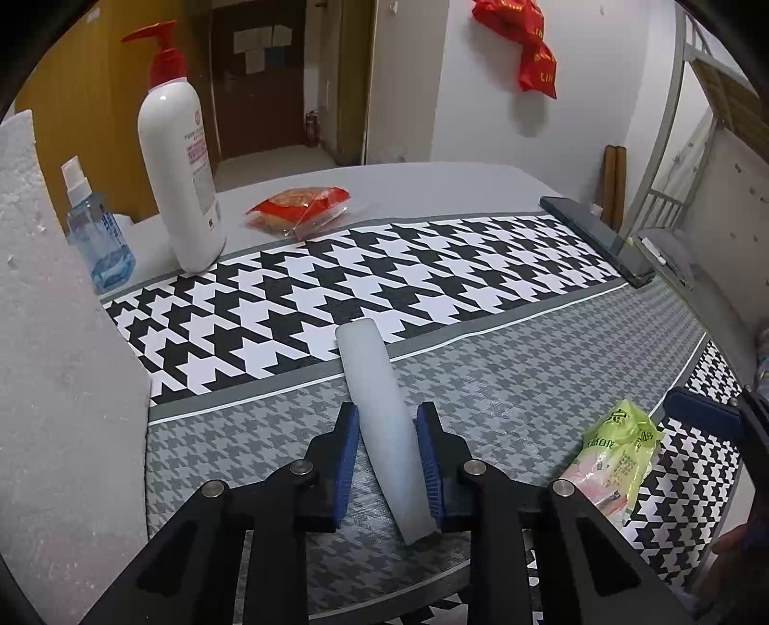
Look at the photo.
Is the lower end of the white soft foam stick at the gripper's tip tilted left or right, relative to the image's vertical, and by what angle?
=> 17° right
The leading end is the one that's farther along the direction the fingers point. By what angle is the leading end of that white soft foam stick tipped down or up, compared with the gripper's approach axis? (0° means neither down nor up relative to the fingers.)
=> 39° up
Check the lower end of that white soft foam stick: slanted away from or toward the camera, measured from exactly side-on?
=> Toward
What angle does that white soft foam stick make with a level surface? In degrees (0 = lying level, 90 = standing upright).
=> 3°
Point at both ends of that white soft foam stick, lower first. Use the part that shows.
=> column 422, row 540 and column 354, row 320
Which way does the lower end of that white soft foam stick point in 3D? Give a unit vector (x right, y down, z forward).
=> [0.27, 0.74, -0.62]
